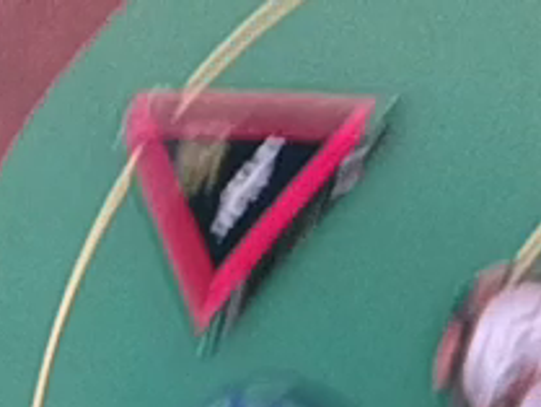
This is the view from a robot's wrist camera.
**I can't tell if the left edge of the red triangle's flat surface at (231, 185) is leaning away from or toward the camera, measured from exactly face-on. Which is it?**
Away.

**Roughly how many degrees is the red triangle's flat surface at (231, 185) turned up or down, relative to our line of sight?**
28° up.

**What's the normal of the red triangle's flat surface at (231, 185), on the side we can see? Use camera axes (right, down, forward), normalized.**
[-0.19, -0.44, -0.88]

